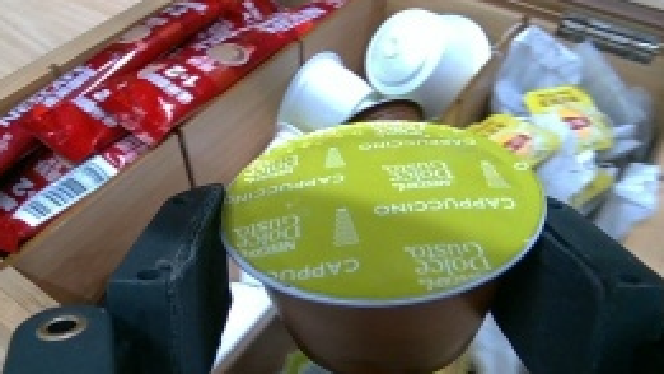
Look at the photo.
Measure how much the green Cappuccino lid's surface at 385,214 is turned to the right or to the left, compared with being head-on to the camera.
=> To the left by 6°
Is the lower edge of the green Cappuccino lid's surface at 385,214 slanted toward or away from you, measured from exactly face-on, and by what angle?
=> Toward me by 51°
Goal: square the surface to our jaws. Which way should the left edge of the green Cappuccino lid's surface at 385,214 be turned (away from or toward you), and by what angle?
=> Turn it toward me by 8°
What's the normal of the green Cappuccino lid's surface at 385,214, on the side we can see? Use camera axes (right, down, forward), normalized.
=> x=-0.12, y=-0.81, z=-0.58
